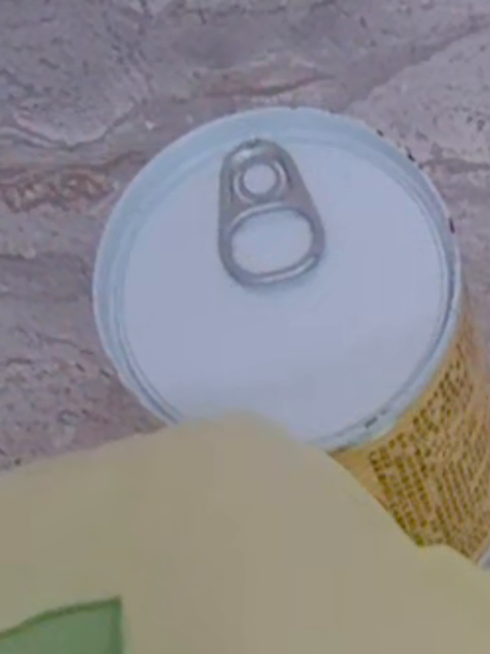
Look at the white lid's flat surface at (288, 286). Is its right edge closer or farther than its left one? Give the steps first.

Normal (right, down, forward): (-0.30, -0.60, -0.74)
Result: Closer.

